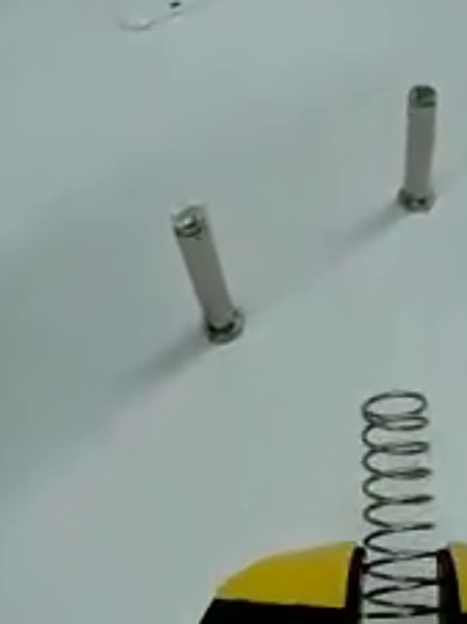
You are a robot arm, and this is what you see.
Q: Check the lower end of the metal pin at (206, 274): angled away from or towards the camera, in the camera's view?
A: Away.
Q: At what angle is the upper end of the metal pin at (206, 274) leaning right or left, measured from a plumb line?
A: 0 deg.
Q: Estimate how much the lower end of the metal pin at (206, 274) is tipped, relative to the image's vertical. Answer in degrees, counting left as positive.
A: -19
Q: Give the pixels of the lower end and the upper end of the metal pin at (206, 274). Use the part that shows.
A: (230, 341) and (184, 208)
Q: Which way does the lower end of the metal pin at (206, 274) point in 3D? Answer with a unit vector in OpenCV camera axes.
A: [0.20, 0.60, 0.78]
